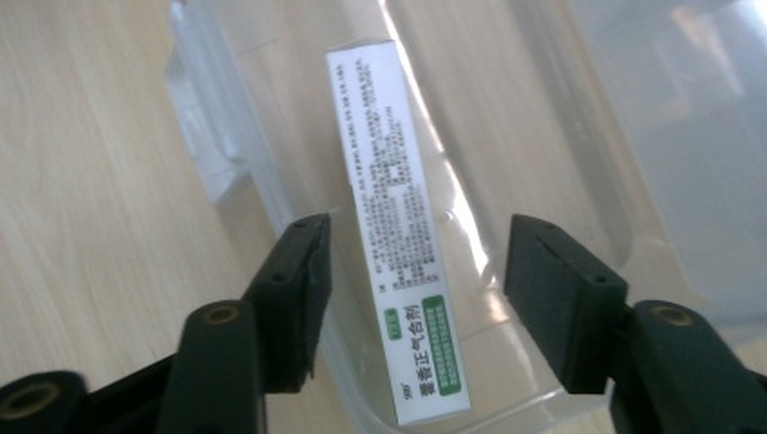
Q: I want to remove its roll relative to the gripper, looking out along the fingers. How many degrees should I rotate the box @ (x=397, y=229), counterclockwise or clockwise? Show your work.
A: Ends: upper (x=359, y=46); lower (x=437, y=419)
Axis, lower to upper (right, down, forward): [-0.21, -0.98, 0.02]
Fingers: [-0.01, -0.31, 0.95]
Result: Turn it 13 deg CW
